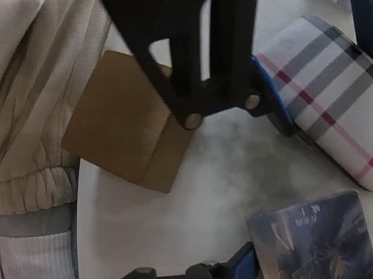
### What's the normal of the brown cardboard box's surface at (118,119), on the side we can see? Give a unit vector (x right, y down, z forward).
(-0.28, -0.24, -0.93)

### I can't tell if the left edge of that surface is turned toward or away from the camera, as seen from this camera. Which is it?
Away from the camera.

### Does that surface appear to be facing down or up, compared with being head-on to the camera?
Up.

